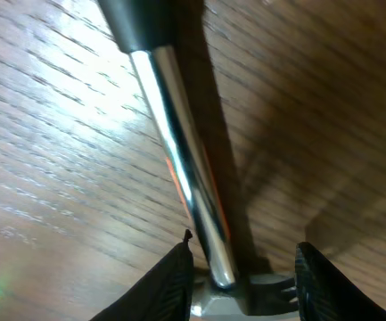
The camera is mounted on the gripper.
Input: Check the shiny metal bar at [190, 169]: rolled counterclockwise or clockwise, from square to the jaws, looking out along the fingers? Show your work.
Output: Ends: lower [230, 287]; upper [149, 48]
Axis, upper to lower (right, down, forward): [0.27, 0.83, 0.48]
Fingers: [0.16, -0.42, 0.89]
Result: counterclockwise
